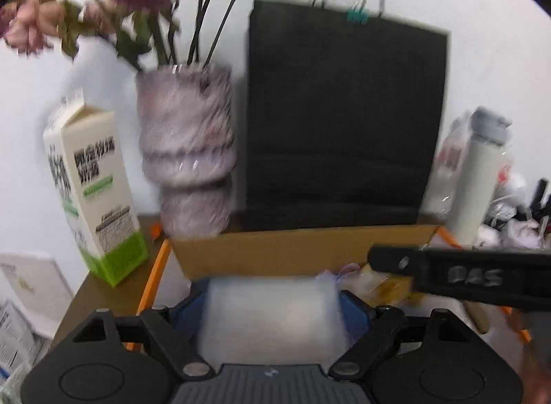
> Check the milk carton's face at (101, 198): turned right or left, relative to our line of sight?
right
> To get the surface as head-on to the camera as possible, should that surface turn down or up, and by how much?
turn it up by 11 degrees
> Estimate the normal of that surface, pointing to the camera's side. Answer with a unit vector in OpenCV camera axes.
[0.91, 0.20, -0.36]
